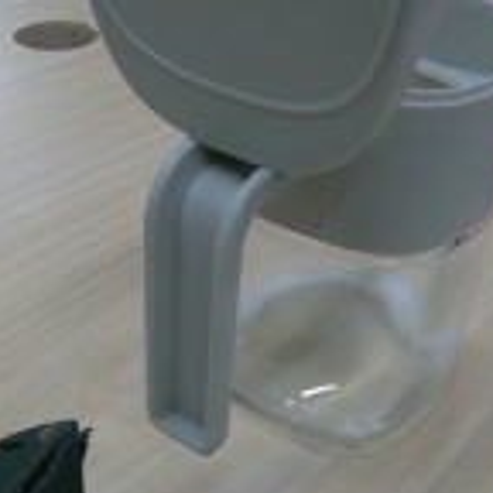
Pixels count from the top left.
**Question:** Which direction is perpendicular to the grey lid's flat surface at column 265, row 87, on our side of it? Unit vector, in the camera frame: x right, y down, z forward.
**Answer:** x=-0.59, y=0.48, z=-0.65

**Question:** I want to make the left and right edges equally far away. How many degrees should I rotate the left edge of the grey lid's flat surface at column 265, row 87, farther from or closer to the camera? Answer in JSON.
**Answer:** {"turn": "closer", "degrees": 38}

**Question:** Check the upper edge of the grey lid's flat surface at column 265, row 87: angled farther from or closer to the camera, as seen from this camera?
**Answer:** Closer

